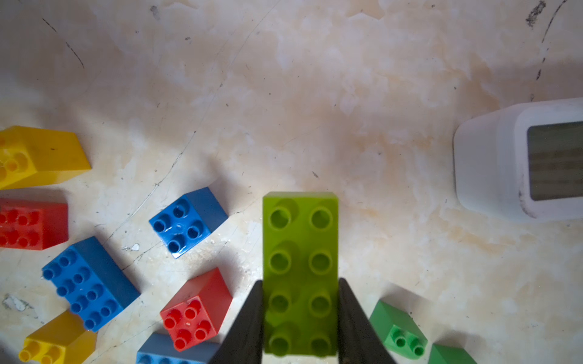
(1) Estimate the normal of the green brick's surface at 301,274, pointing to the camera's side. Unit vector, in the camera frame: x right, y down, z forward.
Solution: x=-0.05, y=0.07, z=-1.00
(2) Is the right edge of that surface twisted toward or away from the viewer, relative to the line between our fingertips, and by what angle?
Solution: Toward by 2 degrees.
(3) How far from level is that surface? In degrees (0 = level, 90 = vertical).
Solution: 3 degrees.
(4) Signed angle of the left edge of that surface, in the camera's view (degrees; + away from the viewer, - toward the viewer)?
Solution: 0
